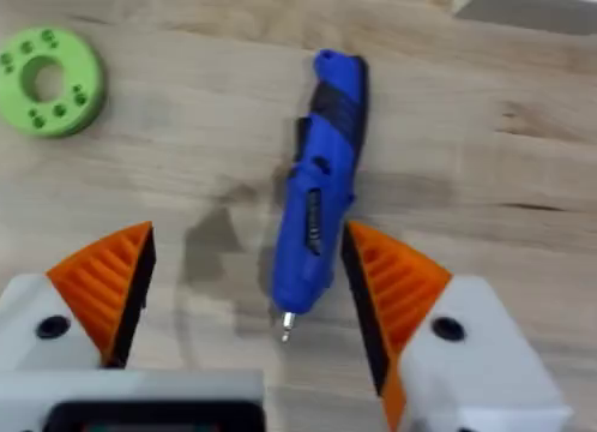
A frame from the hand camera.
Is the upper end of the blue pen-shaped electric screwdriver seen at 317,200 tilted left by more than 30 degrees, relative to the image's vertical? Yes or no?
No
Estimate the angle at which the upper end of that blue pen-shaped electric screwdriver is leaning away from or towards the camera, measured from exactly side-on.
Away from the camera by 6 degrees
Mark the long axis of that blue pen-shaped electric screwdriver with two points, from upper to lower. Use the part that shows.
351,53 and 284,341
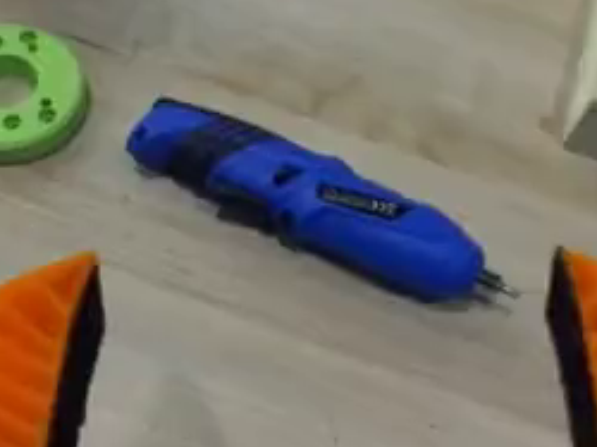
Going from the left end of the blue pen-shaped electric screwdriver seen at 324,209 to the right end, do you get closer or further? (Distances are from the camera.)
Closer
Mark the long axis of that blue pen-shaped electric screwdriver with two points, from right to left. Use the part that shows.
513,298 and 136,121
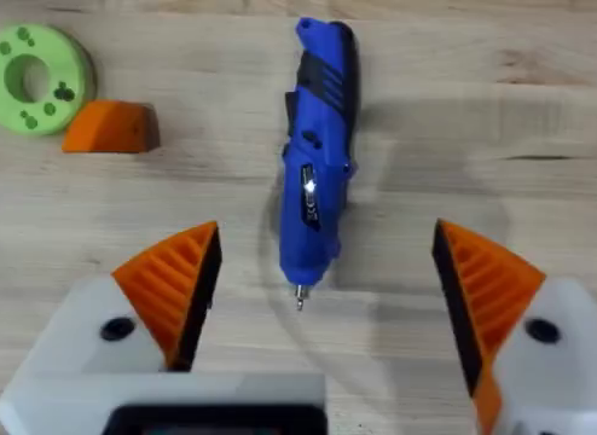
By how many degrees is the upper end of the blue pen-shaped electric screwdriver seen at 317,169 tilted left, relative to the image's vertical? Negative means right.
-7
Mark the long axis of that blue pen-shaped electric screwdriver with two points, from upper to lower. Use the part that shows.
336,21 and 298,308
